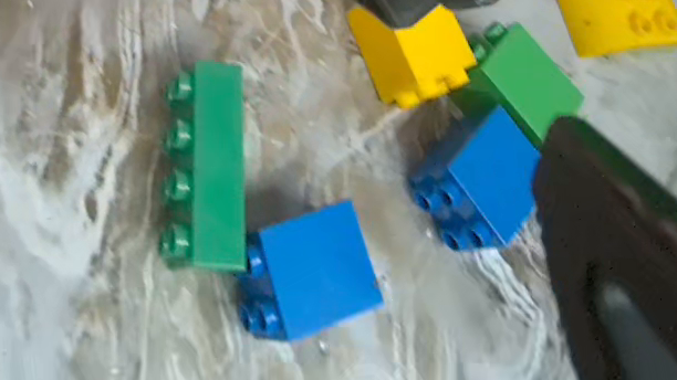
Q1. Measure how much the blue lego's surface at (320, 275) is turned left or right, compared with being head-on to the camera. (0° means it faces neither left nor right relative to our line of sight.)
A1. 24 deg right

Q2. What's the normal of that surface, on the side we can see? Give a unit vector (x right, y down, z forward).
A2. [0.43, -0.12, -0.89]

